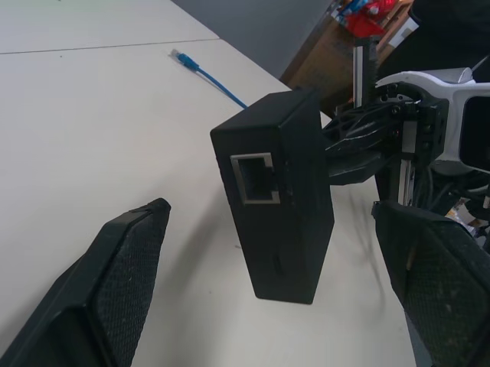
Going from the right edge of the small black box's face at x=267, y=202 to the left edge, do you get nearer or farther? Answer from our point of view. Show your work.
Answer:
Normal (right, down, forward): [-0.27, 0.40, -0.87]
Result: farther
